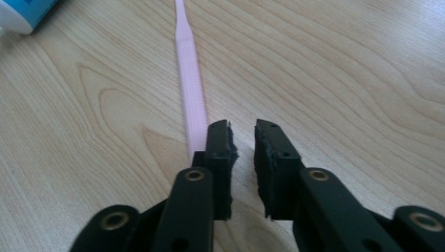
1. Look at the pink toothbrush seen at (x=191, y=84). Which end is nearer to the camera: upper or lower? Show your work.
Ends: lower (x=201, y=159); upper (x=179, y=0)
Axis, upper to lower (right, down, forward): (0.17, 0.90, -0.40)
Result: lower
